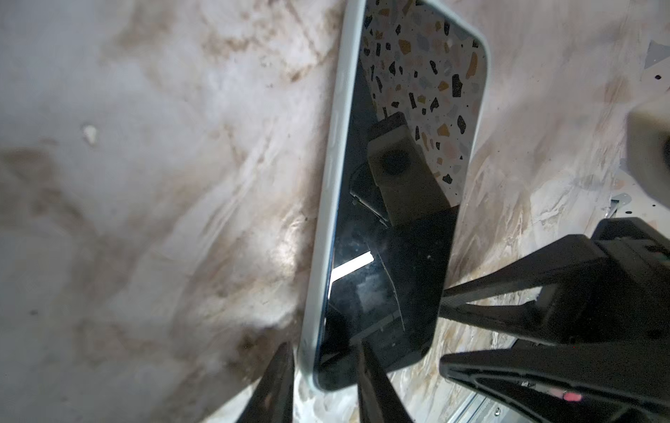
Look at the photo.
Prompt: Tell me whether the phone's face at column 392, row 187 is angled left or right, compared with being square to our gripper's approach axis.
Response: Right.

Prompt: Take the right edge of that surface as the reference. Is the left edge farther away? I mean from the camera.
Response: No.

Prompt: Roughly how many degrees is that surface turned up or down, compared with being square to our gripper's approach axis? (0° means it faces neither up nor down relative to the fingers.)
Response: 14° up.

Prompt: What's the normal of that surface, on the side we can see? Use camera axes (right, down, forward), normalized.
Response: (0.47, 0.16, -0.87)

